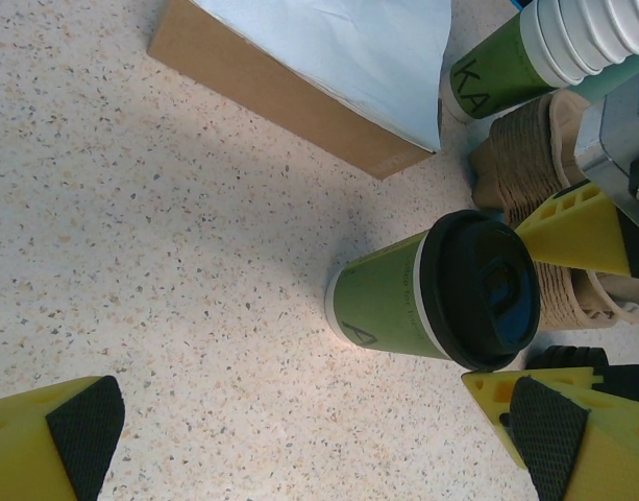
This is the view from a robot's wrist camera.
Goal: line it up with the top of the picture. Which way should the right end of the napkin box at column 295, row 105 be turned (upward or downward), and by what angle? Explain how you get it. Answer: Ends: right column 417, row 176; left column 156, row 24
Result: Turn it 30 degrees up.
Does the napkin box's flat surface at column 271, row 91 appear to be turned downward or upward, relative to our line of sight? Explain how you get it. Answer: Normal (right, down, forward): (-0.17, 0.94, -0.30)
Result: Down.
